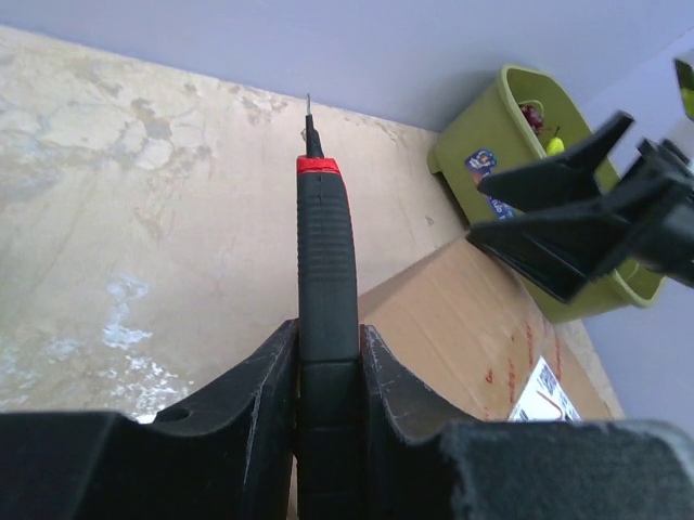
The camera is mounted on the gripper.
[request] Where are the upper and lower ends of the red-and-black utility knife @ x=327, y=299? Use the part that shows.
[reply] x=319, y=98 and x=336, y=516
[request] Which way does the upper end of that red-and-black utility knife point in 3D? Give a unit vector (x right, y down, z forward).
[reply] [-0.05, -0.94, 0.35]
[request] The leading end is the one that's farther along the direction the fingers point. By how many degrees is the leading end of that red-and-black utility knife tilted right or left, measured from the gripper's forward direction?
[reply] 4° left.
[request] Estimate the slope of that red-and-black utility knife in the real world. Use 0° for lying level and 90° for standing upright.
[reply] 6°.
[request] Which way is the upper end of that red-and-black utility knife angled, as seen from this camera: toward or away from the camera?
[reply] Away from the camera.
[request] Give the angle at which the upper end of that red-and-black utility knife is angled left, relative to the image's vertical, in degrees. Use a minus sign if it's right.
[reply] 2
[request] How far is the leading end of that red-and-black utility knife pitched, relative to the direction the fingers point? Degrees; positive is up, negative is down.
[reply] 22
